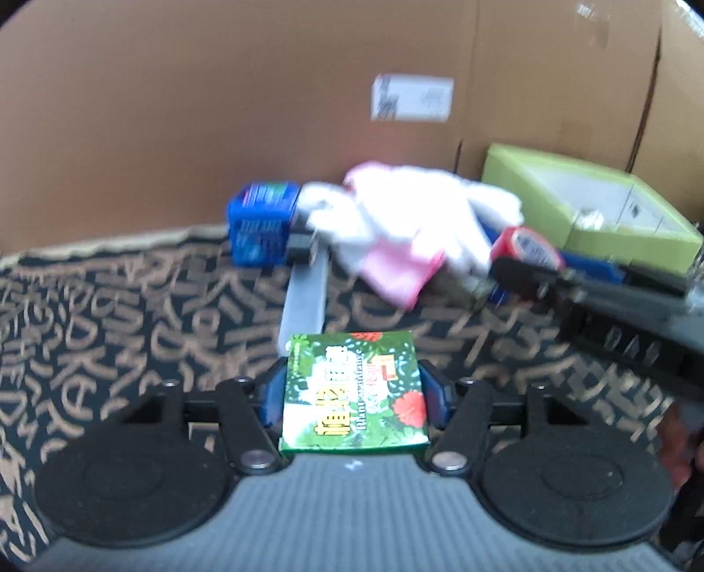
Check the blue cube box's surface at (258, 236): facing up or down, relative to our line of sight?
down

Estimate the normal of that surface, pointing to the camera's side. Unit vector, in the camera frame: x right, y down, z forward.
x=0.02, y=0.57, z=-0.82

